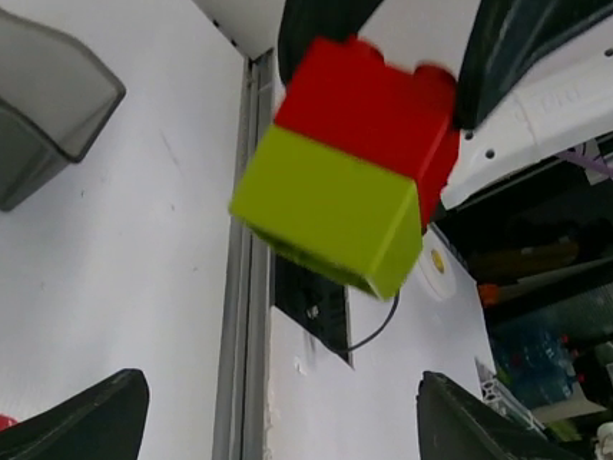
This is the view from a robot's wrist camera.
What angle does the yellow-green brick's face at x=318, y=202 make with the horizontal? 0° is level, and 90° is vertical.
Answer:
71 deg
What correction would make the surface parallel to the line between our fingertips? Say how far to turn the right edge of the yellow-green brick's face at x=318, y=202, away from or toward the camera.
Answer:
Turn it away from the camera by 15 deg
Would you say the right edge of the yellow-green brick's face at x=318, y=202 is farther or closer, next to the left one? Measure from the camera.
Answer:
Closer
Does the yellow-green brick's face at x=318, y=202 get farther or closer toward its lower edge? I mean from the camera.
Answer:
Closer
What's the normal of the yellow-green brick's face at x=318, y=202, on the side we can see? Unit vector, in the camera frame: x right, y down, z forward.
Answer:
(-0.24, -0.23, -0.94)
